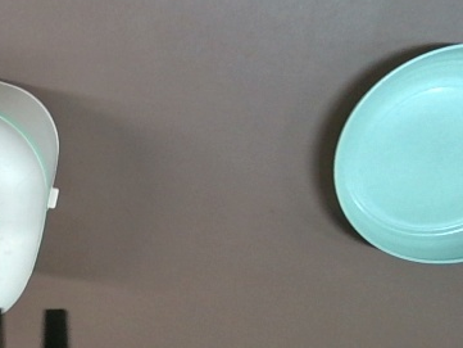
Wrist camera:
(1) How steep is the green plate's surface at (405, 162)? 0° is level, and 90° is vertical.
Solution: 2°
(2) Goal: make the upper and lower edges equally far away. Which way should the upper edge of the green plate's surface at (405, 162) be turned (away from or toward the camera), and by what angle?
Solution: turn it 19° away from the camera
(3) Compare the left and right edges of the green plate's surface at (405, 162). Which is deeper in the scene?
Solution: right
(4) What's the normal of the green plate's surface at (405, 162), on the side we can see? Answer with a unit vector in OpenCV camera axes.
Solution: [0.25, 0.31, -0.92]
